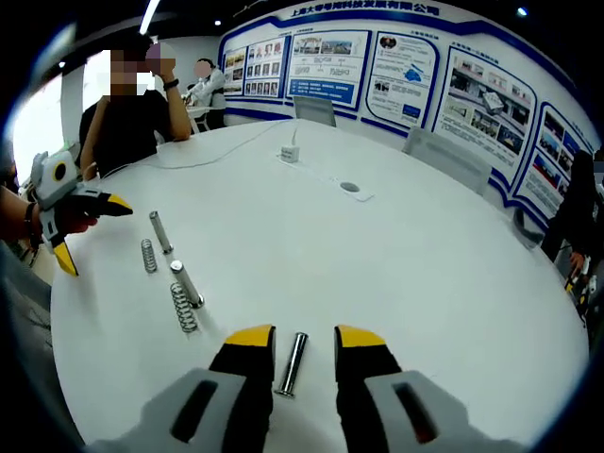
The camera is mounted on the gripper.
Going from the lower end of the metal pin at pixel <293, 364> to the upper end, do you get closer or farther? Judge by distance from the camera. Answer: farther
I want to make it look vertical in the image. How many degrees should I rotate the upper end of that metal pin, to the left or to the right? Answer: turn it left by 17°
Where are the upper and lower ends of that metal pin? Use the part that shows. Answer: <302, 332> and <283, 396>
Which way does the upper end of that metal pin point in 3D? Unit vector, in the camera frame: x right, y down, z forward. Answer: x=0.24, y=-0.54, z=0.81
